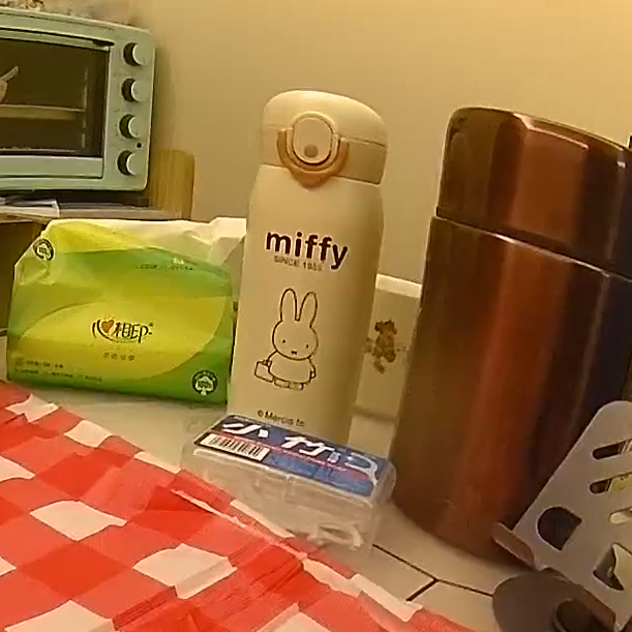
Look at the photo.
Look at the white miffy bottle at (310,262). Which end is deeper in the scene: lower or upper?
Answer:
lower
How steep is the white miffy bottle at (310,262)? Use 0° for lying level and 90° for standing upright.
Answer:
88°
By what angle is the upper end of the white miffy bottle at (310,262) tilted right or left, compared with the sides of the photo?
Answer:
7° right
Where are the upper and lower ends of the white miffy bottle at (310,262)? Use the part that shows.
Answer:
(327,92) and (285,433)
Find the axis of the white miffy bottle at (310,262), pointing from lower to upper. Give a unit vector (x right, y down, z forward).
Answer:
[0.17, -0.96, -0.20]
